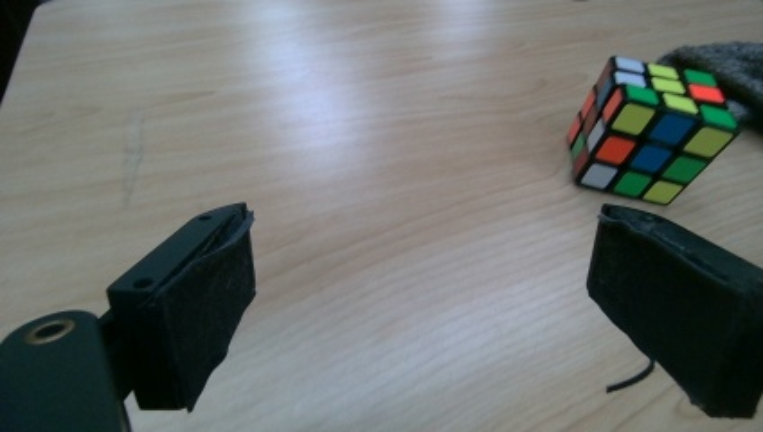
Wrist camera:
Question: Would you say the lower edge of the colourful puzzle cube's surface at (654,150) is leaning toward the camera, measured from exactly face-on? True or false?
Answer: false

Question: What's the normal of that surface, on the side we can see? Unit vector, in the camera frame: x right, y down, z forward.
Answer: x=-0.28, y=0.69, z=-0.67

